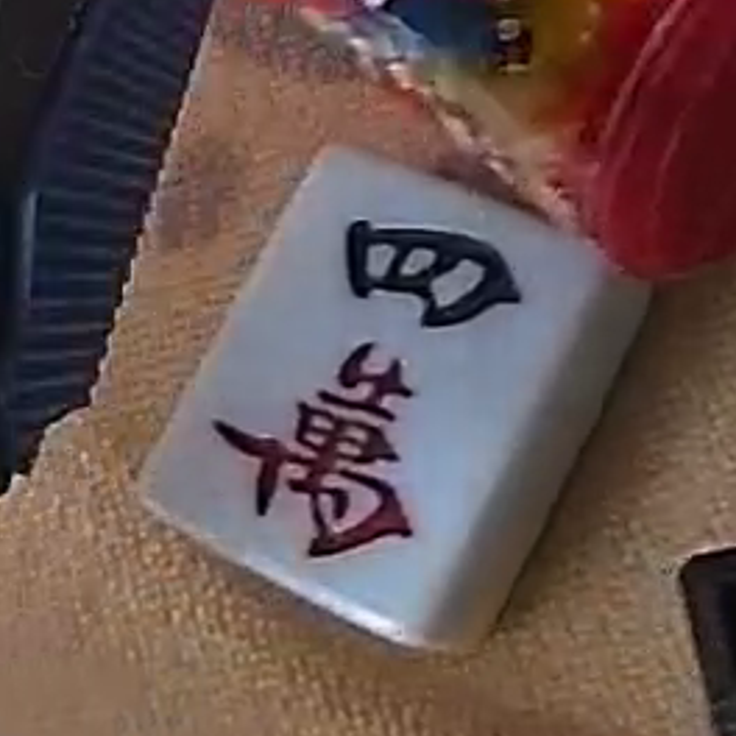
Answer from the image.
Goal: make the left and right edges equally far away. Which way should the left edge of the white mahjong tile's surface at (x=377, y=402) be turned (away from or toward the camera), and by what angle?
turn it 21° toward the camera
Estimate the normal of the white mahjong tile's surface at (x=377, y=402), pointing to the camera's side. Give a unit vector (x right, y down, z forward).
(-0.36, -0.17, -0.92)
